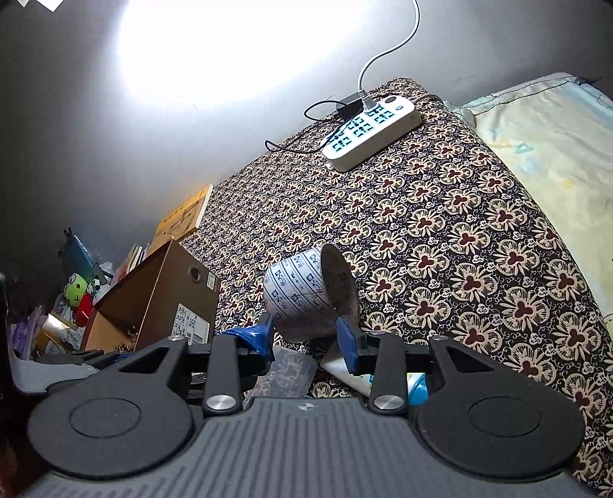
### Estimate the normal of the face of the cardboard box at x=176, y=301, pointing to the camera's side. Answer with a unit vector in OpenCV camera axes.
(0.84, -0.43, -0.32)

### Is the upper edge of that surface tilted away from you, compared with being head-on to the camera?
Yes.

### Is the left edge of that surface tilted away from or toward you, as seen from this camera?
Toward.

